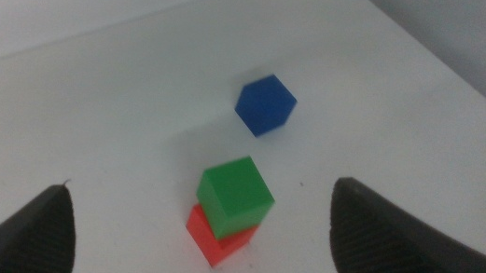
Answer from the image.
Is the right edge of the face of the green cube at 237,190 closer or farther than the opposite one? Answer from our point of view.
farther
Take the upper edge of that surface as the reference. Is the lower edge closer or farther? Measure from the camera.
closer
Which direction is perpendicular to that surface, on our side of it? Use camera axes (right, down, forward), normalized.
(0.19, -0.58, -0.79)
